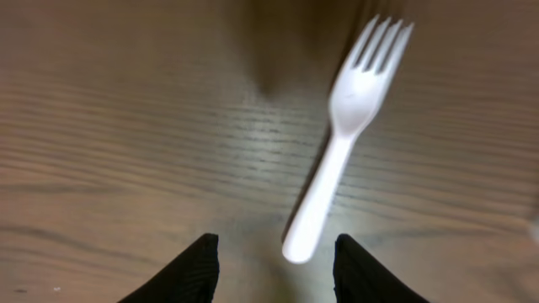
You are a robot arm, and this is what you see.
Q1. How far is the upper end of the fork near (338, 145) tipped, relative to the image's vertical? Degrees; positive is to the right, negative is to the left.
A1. 21

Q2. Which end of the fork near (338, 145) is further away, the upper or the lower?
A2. Lower.

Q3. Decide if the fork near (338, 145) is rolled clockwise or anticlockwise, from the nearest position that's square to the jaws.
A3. Clockwise.

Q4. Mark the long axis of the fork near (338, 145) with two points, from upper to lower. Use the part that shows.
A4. (387, 16) and (293, 263)

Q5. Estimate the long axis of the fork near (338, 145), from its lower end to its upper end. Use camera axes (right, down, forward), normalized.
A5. x=0.23, y=-0.87, z=-0.43

